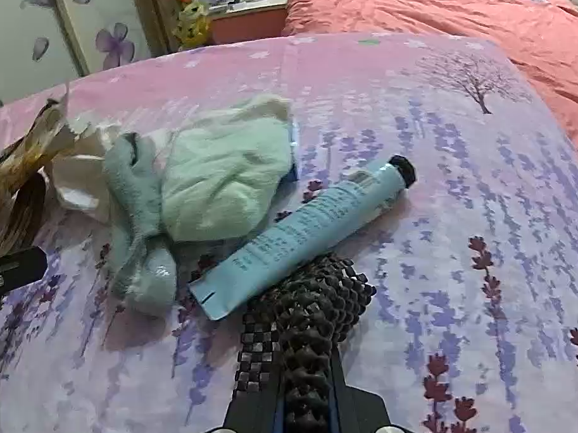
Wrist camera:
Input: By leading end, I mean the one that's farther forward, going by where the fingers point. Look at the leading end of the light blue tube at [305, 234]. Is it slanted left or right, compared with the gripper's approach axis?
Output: Right
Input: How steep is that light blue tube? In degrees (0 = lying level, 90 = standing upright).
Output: 2°
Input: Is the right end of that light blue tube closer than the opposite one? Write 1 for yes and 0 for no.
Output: 0
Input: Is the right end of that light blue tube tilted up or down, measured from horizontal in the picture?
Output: Up
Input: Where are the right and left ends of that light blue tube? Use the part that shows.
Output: [410, 163] and [201, 306]
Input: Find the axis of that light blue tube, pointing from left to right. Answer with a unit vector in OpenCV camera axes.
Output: x=0.79, y=-0.52, z=0.33
